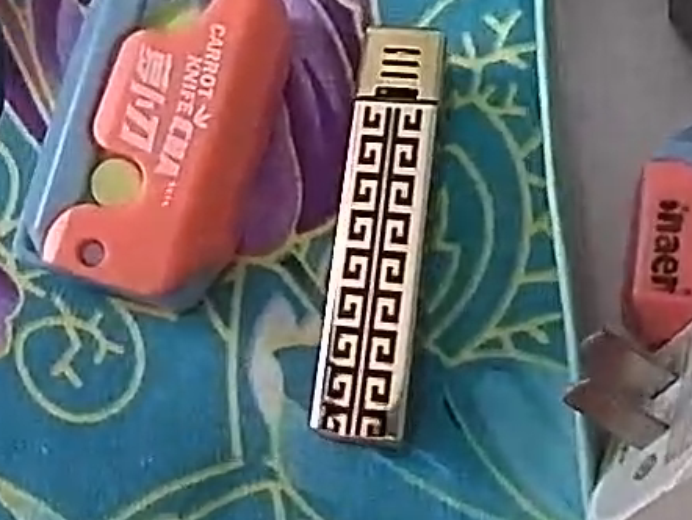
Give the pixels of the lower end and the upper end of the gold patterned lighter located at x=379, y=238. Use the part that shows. x=356, y=447 and x=402, y=27
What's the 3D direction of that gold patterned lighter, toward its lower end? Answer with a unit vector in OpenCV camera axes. (-0.12, 0.98, -0.19)
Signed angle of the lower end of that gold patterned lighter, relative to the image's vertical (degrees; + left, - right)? 6
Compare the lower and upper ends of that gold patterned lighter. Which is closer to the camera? Lower
